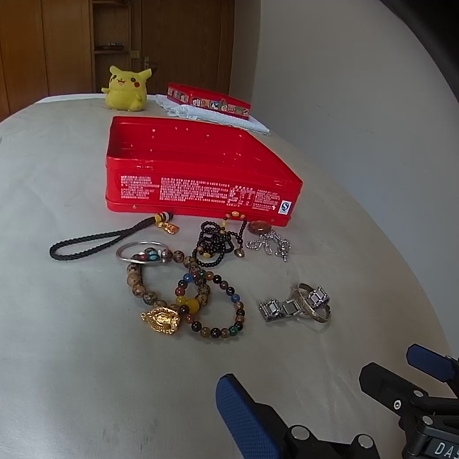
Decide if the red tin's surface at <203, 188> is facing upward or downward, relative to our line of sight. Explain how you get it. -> Normal (right, down, forward): x=0.28, y=0.57, z=-0.77
Result: Down.
